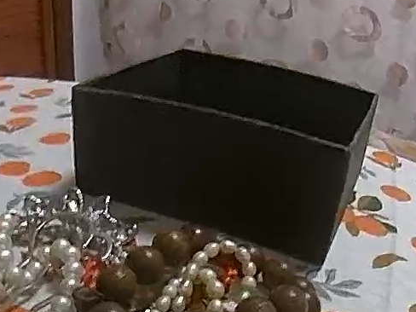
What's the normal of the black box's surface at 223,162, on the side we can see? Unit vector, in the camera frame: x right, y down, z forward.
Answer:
(-0.38, 0.34, -0.86)
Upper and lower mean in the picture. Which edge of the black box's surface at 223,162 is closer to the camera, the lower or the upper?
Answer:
Upper
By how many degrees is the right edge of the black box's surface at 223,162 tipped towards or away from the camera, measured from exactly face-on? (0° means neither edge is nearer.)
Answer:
22 deg towards
